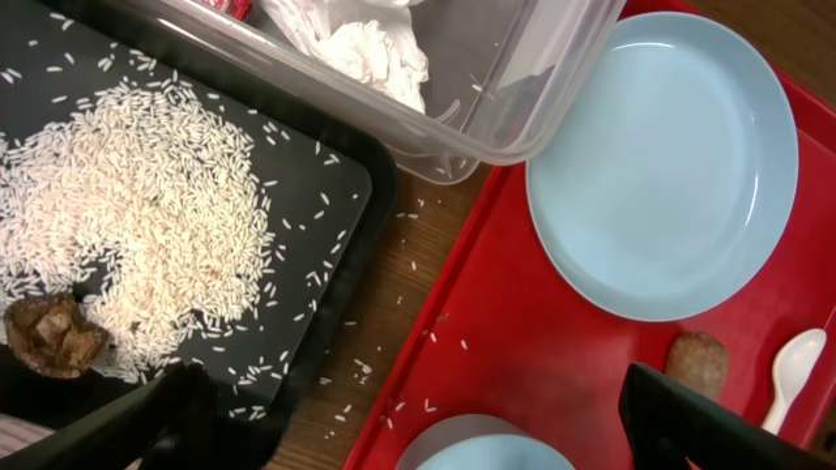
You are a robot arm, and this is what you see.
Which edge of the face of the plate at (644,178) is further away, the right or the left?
Right.

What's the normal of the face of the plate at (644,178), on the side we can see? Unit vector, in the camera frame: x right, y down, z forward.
[0.15, 0.09, -0.98]

